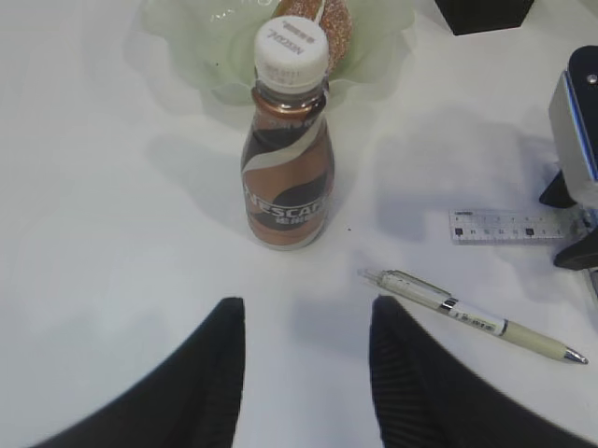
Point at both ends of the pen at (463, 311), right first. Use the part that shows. (587, 364) and (360, 267)
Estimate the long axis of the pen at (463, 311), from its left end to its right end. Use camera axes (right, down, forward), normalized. (0.91, 0.38, -0.17)
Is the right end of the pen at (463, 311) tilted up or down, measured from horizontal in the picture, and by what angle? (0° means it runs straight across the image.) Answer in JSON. {"direction": "down", "degrees": 23}
